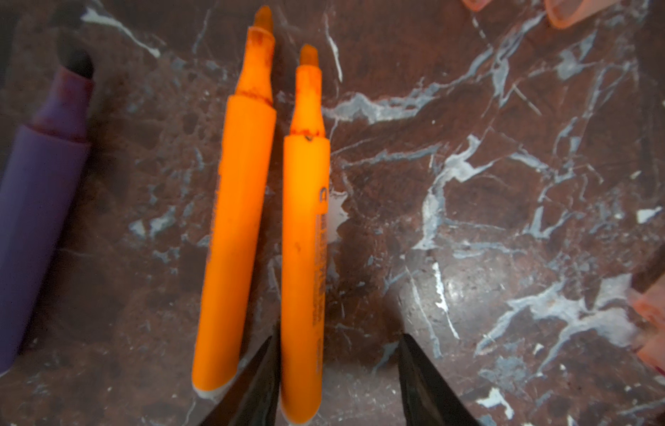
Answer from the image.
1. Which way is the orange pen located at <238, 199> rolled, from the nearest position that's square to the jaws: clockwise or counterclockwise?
clockwise
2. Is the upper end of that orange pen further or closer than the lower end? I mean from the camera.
closer
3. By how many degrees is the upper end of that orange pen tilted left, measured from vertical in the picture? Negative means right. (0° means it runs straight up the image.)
-8
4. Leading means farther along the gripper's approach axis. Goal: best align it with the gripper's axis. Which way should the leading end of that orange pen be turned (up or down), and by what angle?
turn it down by 72°
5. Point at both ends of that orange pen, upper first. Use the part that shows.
<266, 6> and <211, 398>
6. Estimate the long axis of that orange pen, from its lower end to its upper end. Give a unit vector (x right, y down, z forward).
(0.20, -0.97, -0.15)
